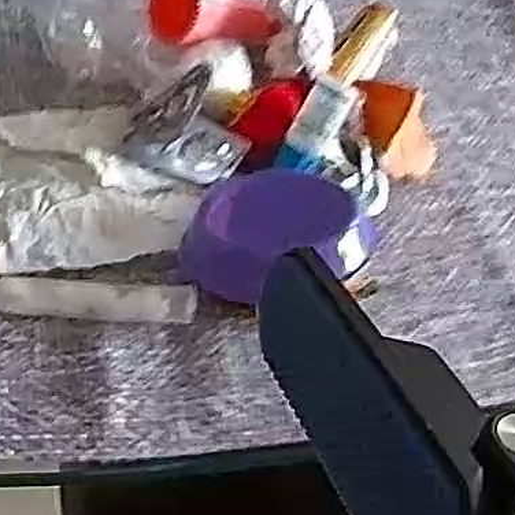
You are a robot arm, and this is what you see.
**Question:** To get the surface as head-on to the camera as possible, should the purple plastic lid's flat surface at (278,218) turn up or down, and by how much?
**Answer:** turn it 52° down

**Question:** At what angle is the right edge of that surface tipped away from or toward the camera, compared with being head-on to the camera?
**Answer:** 7° toward

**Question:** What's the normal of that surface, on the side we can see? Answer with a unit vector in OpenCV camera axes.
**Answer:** (-0.08, -0.76, -0.64)

